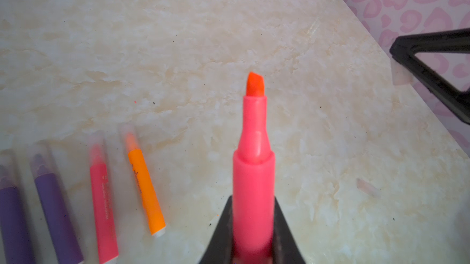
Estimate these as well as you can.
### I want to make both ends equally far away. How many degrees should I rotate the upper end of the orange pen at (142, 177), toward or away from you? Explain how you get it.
Ends: upper (124, 122); lower (161, 235)
Axis, lower to upper (right, down, forward): [-0.49, -0.83, 0.26]
Result: Turn it 18° toward me.

